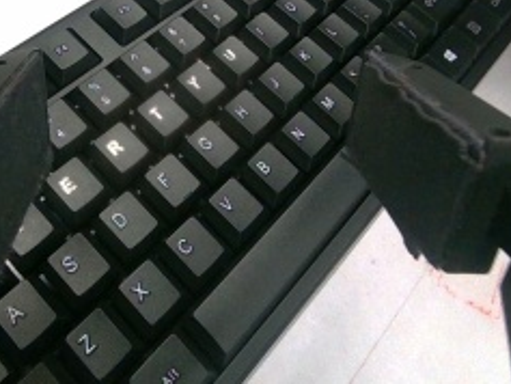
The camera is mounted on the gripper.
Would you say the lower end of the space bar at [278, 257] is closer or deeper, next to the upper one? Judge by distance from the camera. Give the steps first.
Ends: lower [199, 348]; upper [355, 168]
Axis, upper to lower (right, down, forward): (-0.62, 0.64, -0.46)
Result: closer
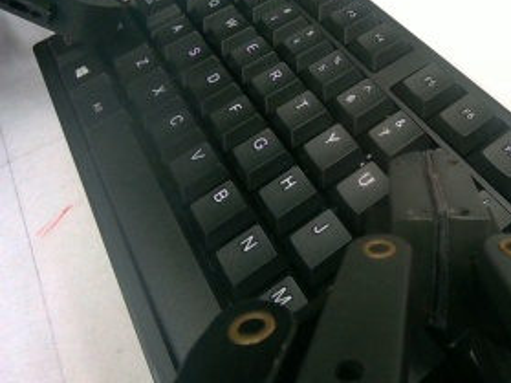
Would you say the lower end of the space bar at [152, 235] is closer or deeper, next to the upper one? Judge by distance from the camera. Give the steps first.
Ends: lower [203, 349]; upper [101, 117]
Axis, upper to lower (right, down, forward): (0.43, 0.70, -0.57)
Result: closer
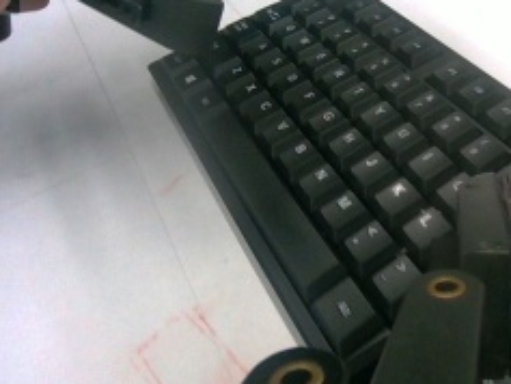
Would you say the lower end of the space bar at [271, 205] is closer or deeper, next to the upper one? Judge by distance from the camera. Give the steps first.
Ends: lower [326, 292]; upper [212, 113]
Axis, upper to lower (right, down, forward): (0.34, 0.59, -0.74)
Result: closer
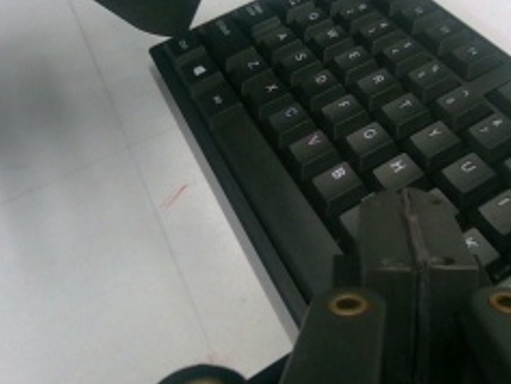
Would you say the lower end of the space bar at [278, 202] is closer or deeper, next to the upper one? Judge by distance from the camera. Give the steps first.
Ends: lower [331, 287]; upper [224, 114]
Axis, upper to lower (right, down, forward): (0.38, 0.66, -0.65)
Result: closer
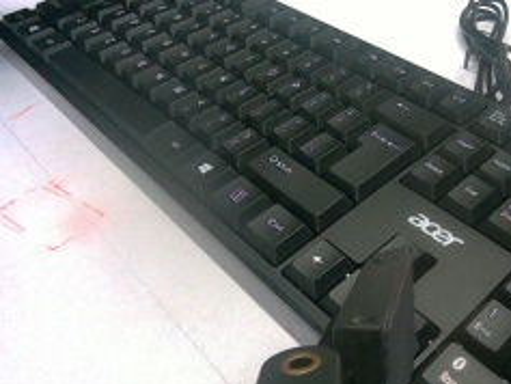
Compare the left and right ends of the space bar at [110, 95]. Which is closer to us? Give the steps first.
Ends: right [156, 132]; left [56, 52]
Axis, left to right (right, down, forward): (0.52, 0.42, -0.75)
Result: right
